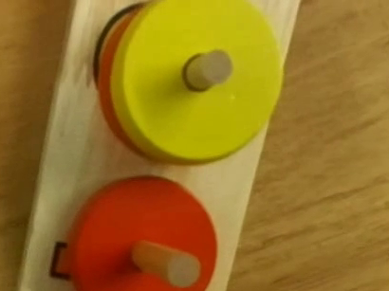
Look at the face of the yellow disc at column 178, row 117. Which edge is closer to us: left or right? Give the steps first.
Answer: Normal (right, down, forward): x=0.31, y=-0.06, z=-0.95
Result: left
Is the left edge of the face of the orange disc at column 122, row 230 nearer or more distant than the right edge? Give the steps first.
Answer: Normal (right, down, forward): x=0.34, y=-0.09, z=-0.93
Result: nearer
